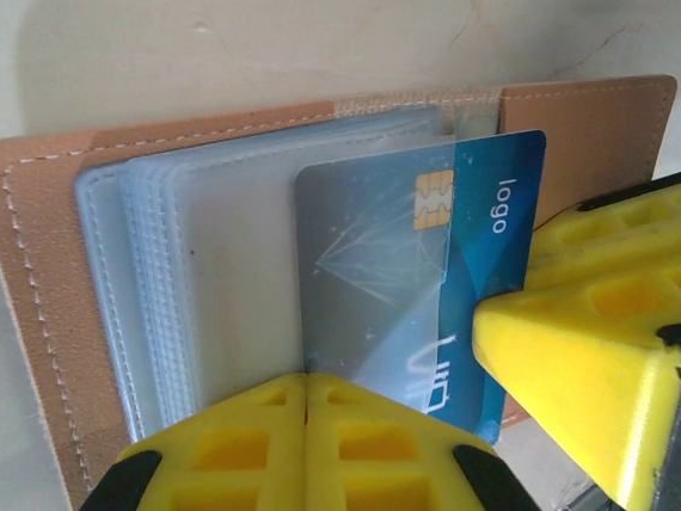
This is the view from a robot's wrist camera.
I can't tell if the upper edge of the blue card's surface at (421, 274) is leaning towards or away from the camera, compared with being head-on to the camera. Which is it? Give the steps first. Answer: Normal (right, down, forward): [0.45, 0.37, -0.81]
Result: Towards the camera
